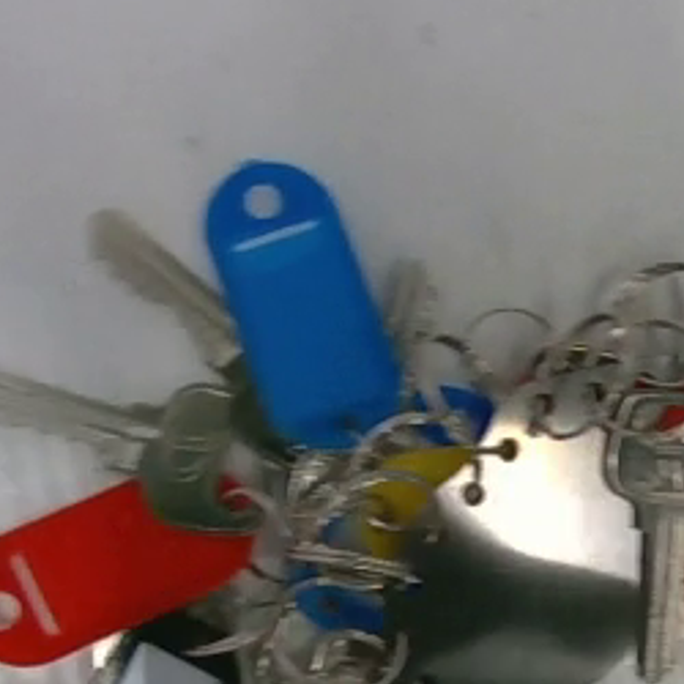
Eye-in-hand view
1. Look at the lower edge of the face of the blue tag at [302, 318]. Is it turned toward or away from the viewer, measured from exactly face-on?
toward
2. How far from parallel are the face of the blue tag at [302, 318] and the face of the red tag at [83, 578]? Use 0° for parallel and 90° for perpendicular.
6 degrees
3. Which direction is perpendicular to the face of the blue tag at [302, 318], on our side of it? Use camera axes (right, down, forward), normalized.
(-0.03, -0.22, -0.97)
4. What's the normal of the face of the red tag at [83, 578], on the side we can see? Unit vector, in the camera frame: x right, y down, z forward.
(0.05, -0.16, -0.99)
